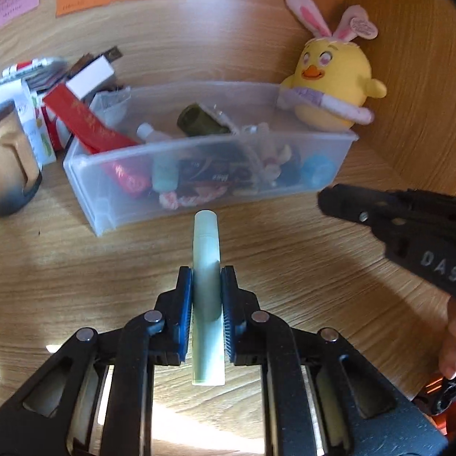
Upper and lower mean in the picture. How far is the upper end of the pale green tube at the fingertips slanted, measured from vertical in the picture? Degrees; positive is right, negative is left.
-1
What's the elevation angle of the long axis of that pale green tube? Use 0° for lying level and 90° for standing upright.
1°.
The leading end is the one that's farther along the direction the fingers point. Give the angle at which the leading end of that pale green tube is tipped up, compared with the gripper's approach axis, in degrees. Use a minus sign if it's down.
32
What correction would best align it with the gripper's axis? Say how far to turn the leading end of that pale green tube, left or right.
0°.
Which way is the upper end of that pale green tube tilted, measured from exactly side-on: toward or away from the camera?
Away from the camera.
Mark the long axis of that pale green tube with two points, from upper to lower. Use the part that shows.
206,210 and 207,385
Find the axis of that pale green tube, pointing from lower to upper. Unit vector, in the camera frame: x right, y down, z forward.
x=-0.07, y=-0.77, z=0.63
